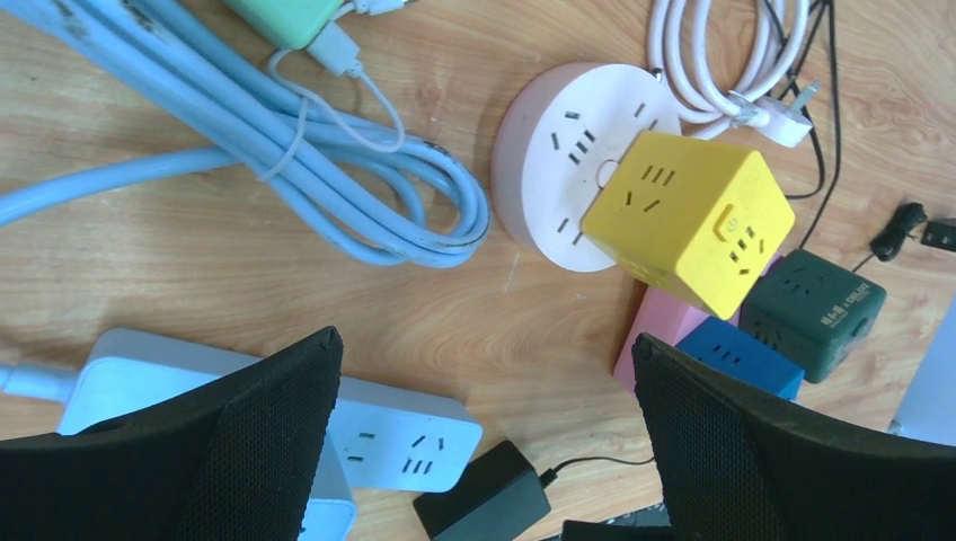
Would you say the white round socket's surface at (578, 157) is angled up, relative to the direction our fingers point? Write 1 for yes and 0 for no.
1
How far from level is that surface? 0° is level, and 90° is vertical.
0 degrees
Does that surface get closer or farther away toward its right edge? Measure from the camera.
farther away
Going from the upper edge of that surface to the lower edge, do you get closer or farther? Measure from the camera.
farther
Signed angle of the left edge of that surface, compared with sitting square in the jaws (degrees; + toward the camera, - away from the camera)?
30
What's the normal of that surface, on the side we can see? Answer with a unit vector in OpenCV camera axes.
[0.47, 0.34, -0.82]
